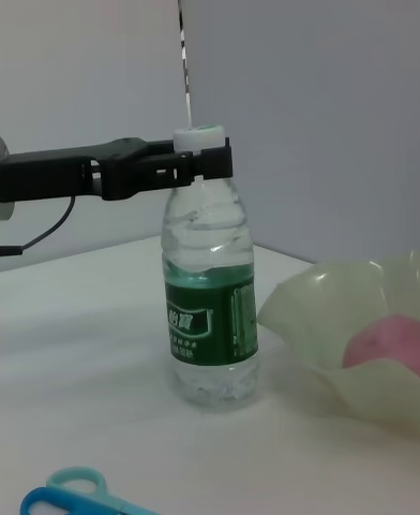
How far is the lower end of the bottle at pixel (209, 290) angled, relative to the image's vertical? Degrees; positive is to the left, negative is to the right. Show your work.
Ends: lower (220, 407); upper (199, 177)
Result: -5
